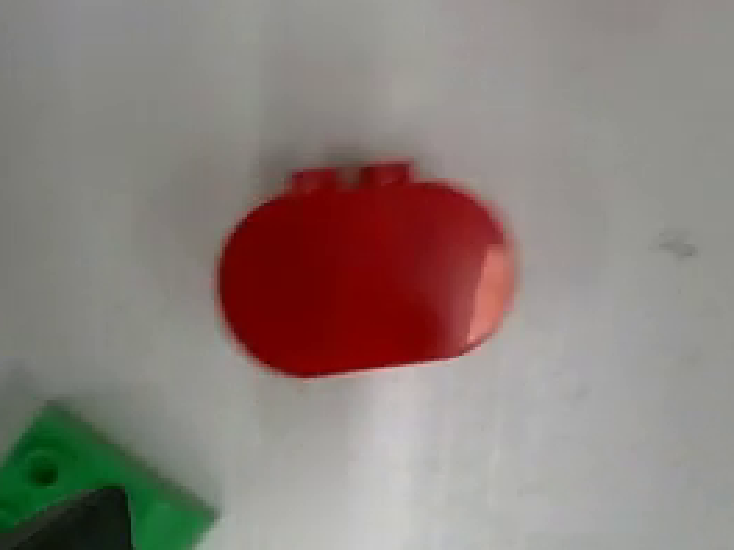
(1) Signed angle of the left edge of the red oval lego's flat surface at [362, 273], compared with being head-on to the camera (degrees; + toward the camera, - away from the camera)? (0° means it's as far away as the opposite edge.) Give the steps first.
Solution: Normal (right, down, forward): x=0.15, y=0.06, z=-0.99
Result: 8
